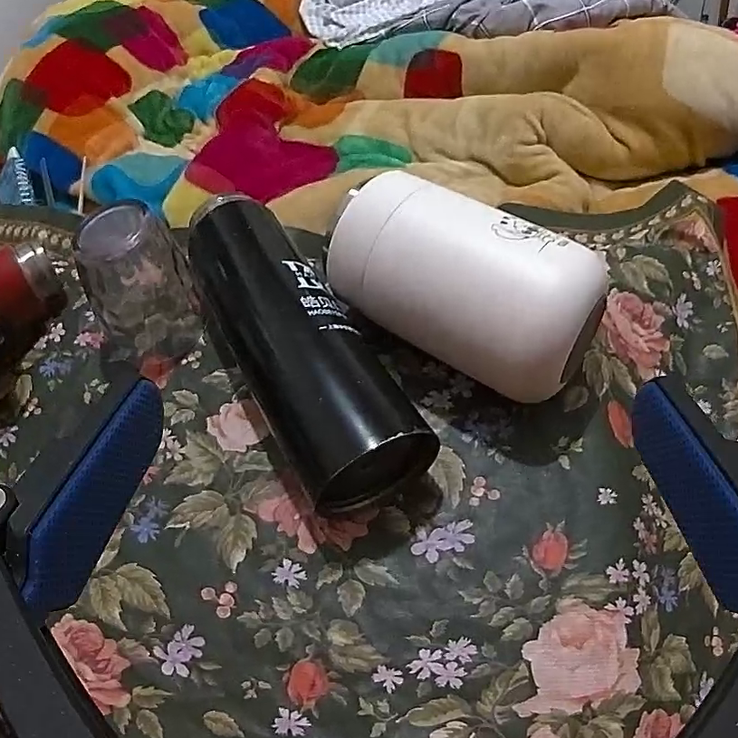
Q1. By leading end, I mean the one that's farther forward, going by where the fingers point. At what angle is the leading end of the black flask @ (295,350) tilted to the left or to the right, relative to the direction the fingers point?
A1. 34 degrees left.

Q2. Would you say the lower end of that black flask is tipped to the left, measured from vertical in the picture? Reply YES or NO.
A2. NO

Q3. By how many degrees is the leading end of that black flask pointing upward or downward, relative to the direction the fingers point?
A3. 23 degrees up.

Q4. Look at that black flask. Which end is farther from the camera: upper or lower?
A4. Upper.

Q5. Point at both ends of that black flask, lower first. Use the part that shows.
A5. (390,494) and (207,201)

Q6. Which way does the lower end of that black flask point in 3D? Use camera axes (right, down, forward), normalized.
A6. [0.50, 0.68, -0.54]

